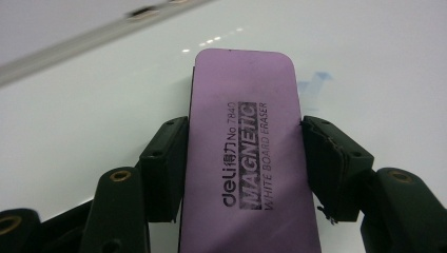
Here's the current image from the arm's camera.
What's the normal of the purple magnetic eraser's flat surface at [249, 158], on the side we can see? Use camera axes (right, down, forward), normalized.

[0.07, -0.42, -0.91]

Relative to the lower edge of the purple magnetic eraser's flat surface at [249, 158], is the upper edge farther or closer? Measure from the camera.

Farther.

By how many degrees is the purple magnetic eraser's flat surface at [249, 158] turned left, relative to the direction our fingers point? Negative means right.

-5

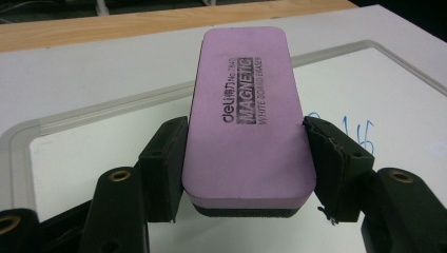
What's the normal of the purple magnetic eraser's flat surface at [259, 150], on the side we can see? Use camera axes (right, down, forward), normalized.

[0.02, -0.51, -0.86]

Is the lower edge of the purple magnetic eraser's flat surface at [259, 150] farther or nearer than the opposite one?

Nearer.

